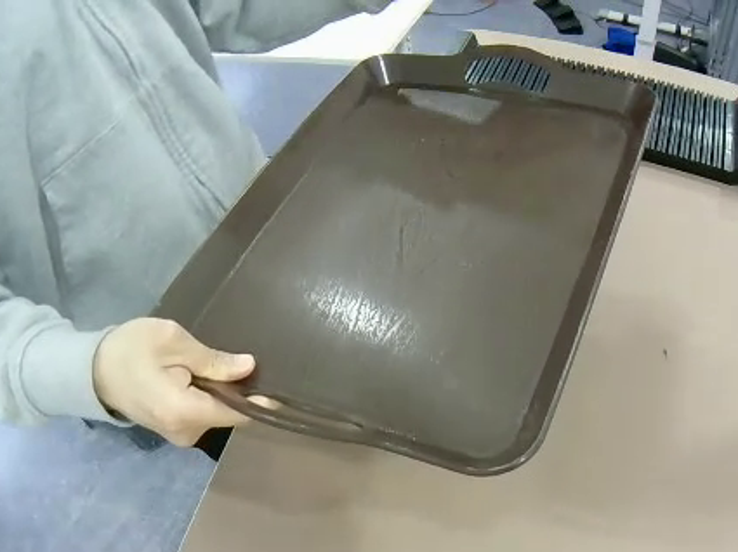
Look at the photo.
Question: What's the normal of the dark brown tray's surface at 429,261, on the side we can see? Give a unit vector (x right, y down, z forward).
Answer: [-0.25, -0.63, -0.74]

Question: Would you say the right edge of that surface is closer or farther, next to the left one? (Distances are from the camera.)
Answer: closer

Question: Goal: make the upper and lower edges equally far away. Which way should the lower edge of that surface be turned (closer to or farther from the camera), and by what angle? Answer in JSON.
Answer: {"turn": "farther", "degrees": 41}

